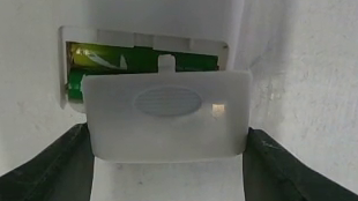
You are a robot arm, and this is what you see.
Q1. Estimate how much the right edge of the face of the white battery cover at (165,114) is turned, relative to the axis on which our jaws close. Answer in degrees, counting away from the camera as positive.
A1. 1

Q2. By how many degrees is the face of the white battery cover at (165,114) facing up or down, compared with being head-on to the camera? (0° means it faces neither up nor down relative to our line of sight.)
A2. Down by 30 degrees

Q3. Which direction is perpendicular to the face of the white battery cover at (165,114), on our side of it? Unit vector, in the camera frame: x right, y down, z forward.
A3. (0.03, 0.48, -0.88)

